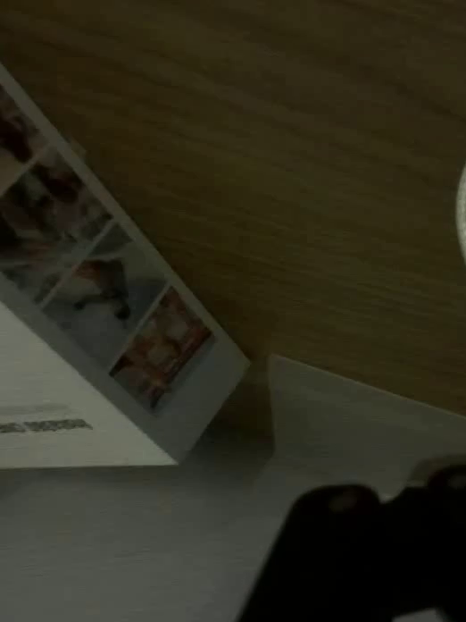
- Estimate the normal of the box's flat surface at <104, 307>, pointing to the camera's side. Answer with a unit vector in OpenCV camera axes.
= (0.70, -0.07, -0.71)
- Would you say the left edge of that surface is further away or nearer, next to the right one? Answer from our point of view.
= Nearer
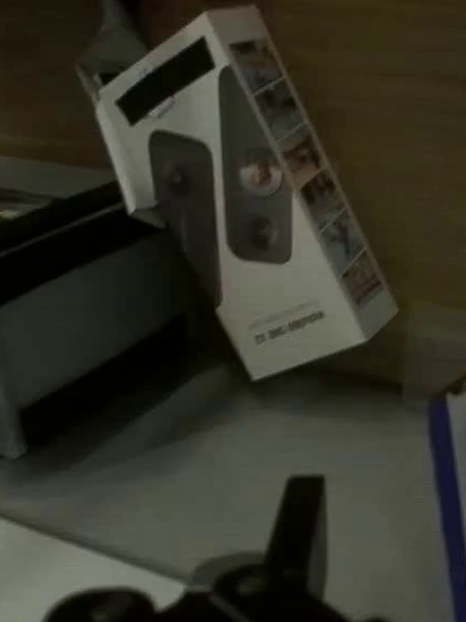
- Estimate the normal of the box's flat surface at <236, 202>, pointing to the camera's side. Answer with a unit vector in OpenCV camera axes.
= (-0.54, 0.35, -0.77)
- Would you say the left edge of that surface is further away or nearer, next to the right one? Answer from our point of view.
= Further away
